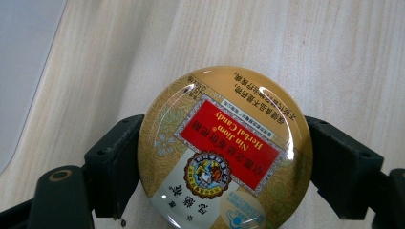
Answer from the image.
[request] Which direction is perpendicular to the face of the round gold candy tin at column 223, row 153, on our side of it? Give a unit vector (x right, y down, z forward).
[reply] (-0.01, -0.12, -0.99)
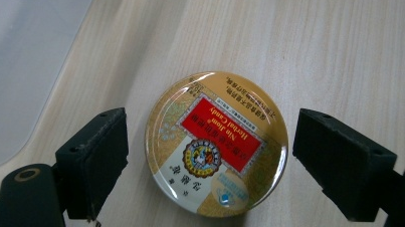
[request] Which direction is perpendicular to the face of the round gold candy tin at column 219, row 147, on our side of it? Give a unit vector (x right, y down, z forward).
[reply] (0.09, -0.21, -0.97)
